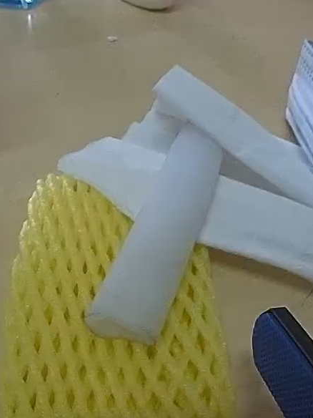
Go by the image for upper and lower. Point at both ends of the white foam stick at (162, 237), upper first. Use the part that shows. (202, 130) and (117, 343)
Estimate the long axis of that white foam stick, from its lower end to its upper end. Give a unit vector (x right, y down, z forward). (0.29, -0.68, 0.67)
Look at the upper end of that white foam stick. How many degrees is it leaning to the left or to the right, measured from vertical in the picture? right by 22°
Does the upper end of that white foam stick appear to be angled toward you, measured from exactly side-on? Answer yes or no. no
